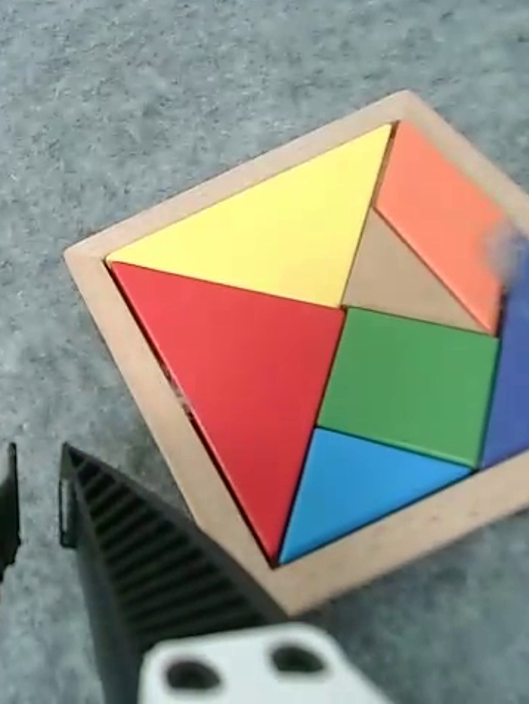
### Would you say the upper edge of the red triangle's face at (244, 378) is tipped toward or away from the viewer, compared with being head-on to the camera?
Away from the viewer

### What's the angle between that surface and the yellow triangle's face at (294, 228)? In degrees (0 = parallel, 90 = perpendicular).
2°

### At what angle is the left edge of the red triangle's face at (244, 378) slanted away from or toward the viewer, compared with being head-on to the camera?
2° toward the viewer

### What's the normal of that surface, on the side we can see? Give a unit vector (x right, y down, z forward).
x=0.05, y=-0.40, z=-0.92

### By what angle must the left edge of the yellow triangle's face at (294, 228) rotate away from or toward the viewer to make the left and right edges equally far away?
Turn it 4° away from the viewer

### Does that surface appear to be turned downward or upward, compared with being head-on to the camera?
Upward

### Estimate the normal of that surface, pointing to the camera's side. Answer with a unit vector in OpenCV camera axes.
x=0.04, y=-0.43, z=-0.90

